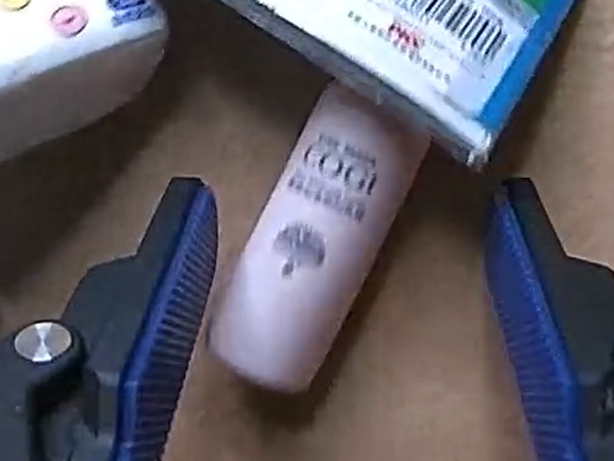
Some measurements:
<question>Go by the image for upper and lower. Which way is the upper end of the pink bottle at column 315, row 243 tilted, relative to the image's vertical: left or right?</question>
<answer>right</answer>
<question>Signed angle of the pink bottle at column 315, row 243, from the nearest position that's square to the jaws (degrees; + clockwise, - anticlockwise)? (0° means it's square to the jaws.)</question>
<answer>27</answer>
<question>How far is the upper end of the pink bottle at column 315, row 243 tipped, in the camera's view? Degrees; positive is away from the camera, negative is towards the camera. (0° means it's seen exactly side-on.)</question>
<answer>-7</answer>
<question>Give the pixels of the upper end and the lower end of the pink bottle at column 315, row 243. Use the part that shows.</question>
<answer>column 379, row 102 and column 249, row 383</answer>
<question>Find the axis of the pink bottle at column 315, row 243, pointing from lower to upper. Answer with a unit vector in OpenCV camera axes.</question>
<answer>(0.42, -0.90, -0.10)</answer>
